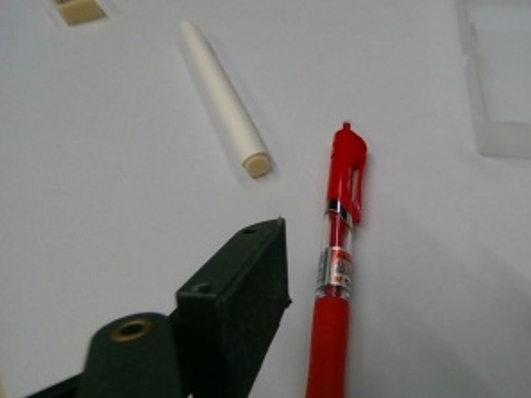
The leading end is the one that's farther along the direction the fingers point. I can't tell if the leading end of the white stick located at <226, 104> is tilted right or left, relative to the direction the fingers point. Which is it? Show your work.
Ends: upper <183, 22>; lower <263, 174>
Axis, lower to upper (right, down, forward): [-0.31, -0.65, 0.69]
Fingers: [0.26, -0.27, 0.93]
Result: left
